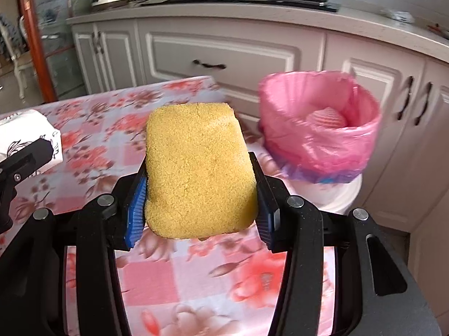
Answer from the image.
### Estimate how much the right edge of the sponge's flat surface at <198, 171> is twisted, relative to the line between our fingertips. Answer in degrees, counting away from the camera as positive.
-1

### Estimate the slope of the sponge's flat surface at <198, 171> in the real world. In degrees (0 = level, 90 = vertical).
24°

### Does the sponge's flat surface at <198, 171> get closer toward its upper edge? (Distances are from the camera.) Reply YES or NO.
NO

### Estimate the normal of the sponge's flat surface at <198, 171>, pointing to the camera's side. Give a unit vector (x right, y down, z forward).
(0.09, -0.36, -0.93)

